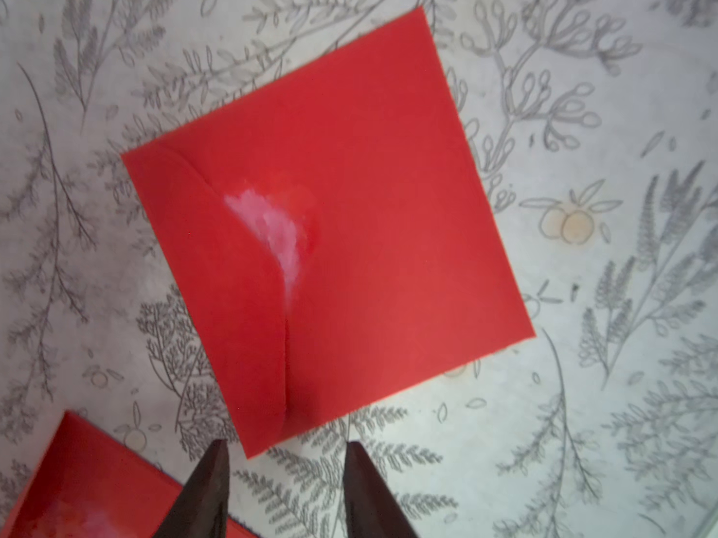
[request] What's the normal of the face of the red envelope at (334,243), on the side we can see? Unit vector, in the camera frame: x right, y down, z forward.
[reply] (0.15, 0.12, -0.98)
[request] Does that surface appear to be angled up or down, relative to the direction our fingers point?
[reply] up
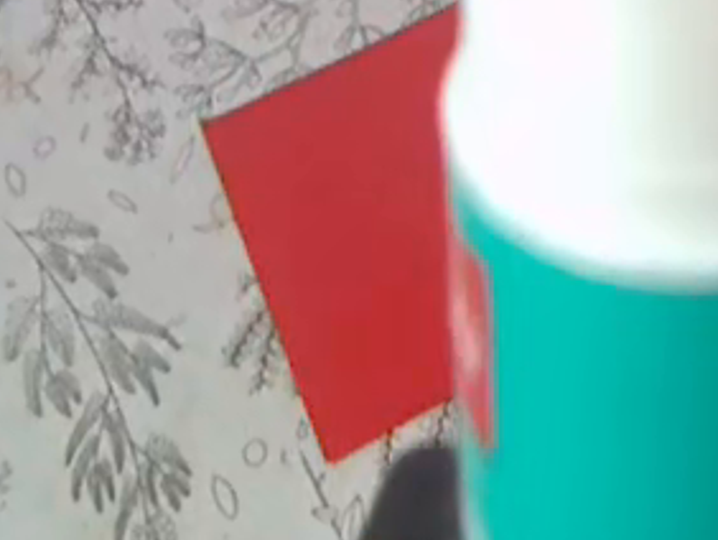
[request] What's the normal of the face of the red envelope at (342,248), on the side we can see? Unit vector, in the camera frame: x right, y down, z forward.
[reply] (-0.19, -0.56, -0.81)
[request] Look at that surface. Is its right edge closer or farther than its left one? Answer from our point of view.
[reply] closer
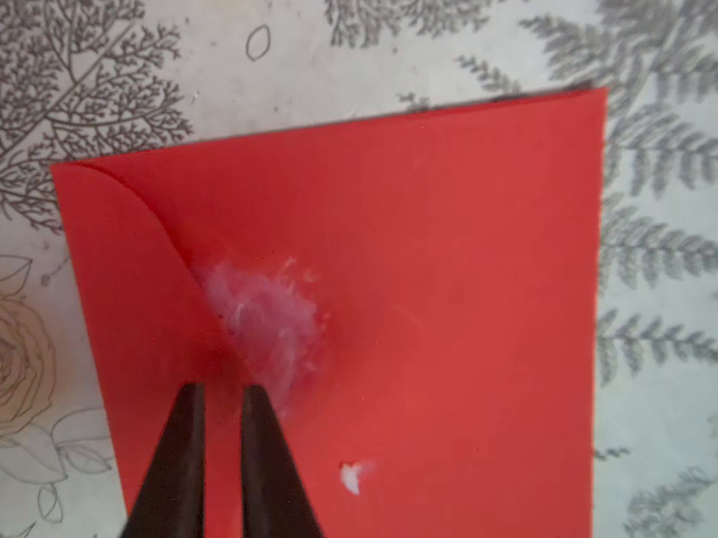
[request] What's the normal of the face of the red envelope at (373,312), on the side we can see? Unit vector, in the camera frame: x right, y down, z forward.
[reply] (0.23, 0.47, -0.85)
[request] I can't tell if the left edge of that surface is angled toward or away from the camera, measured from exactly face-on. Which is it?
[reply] toward
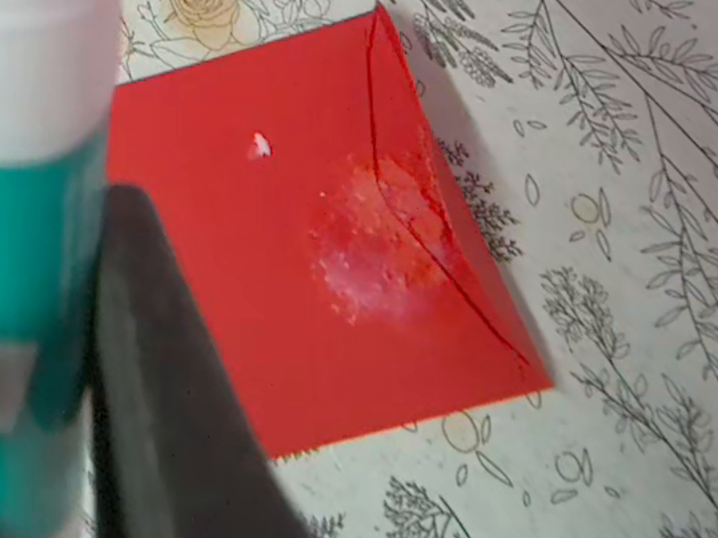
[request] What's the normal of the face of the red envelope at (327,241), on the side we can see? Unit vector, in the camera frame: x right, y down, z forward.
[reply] (0.03, -0.24, -0.97)
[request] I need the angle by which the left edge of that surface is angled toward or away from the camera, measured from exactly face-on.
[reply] 0°
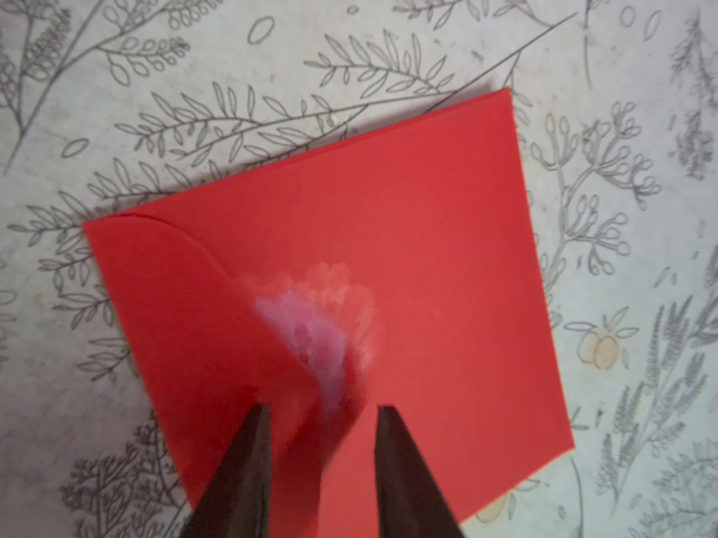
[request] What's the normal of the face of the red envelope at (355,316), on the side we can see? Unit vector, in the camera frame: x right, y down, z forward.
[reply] (0.36, 0.22, -0.91)
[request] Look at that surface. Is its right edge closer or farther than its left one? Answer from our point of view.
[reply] farther
